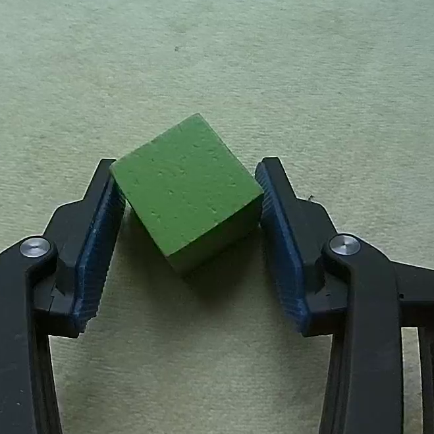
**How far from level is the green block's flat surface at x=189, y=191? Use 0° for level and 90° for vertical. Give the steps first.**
Normal (right, down, forward): [-0.04, -0.34, -0.94]
Up: [-0.05, -0.32, -0.95]
Result: 1 degree.

